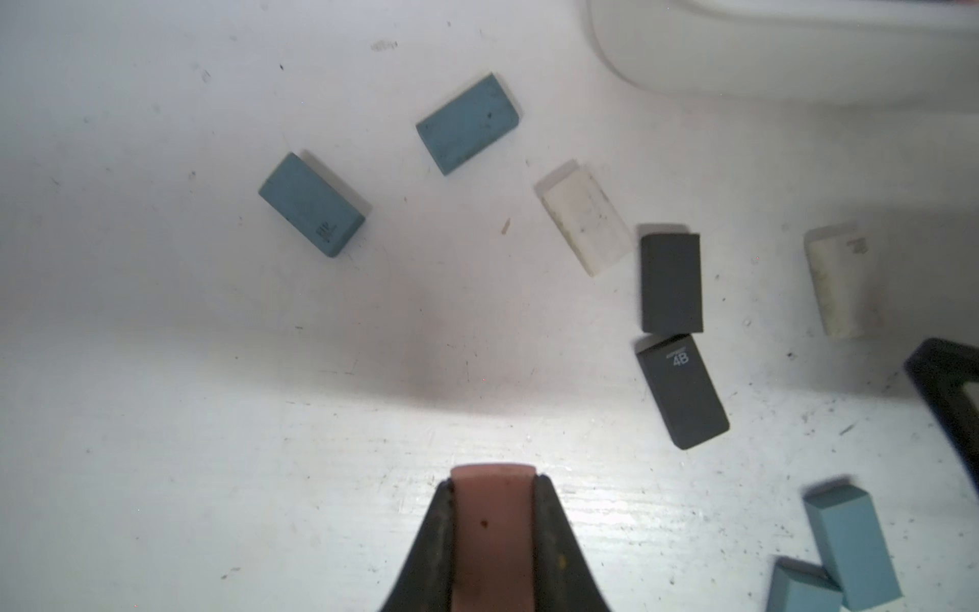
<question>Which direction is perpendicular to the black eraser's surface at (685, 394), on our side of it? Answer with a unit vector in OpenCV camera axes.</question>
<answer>[-0.05, -0.01, -1.00]</answer>
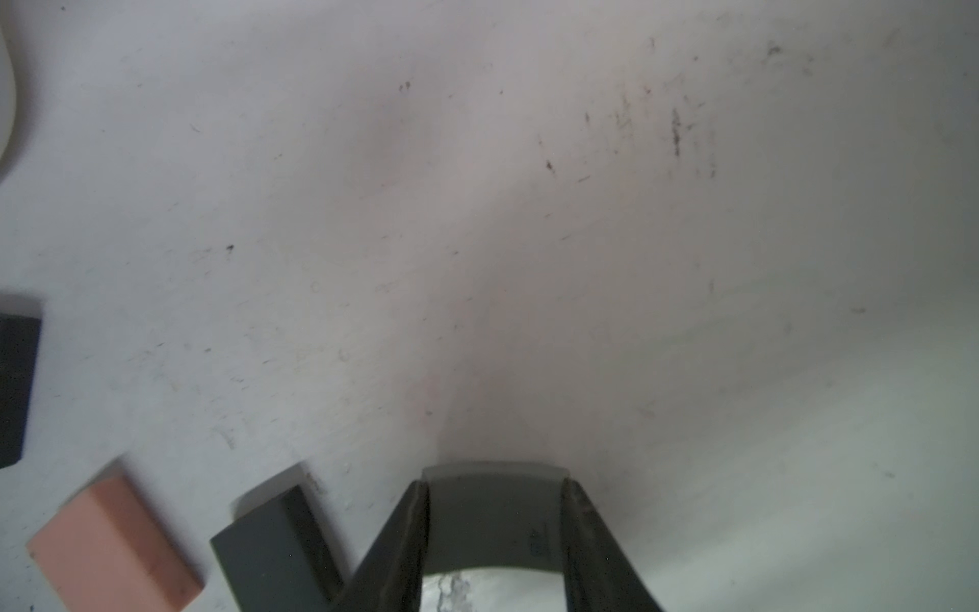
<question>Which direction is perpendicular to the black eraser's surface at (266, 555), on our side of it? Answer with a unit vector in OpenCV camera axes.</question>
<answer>[0.00, -0.12, -0.99]</answer>
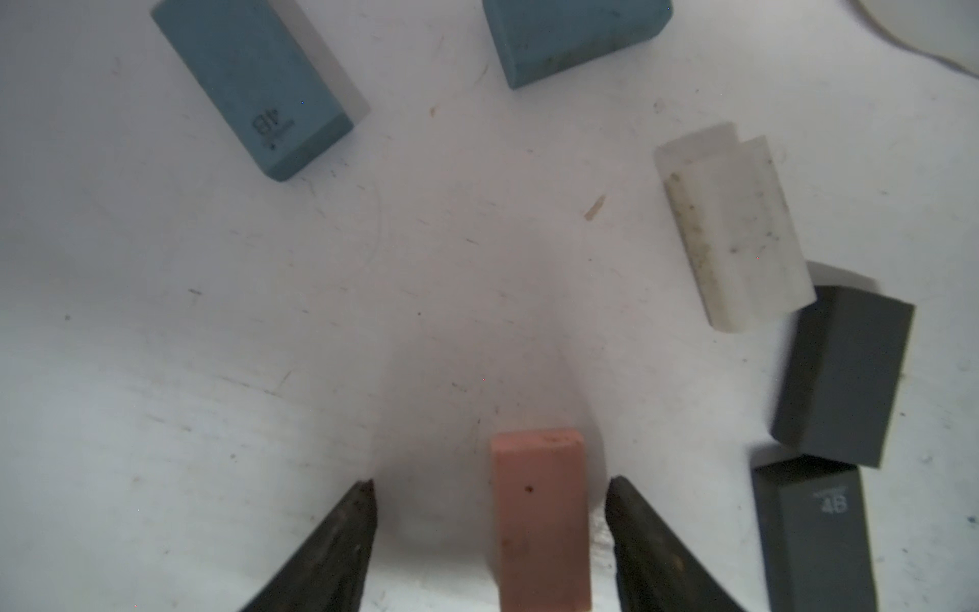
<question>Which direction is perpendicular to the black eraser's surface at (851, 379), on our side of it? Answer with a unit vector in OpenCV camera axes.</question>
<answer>[0.02, 0.07, -1.00]</answer>
